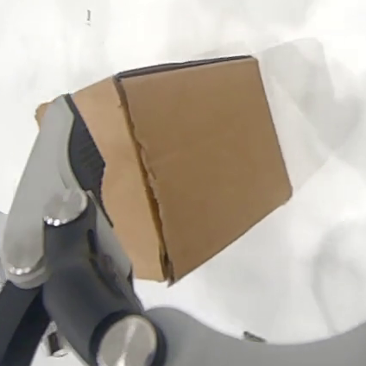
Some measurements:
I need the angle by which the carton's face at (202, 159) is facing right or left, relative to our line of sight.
Right by 40°.
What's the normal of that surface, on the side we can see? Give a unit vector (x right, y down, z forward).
x=0.61, y=0.06, z=-0.79
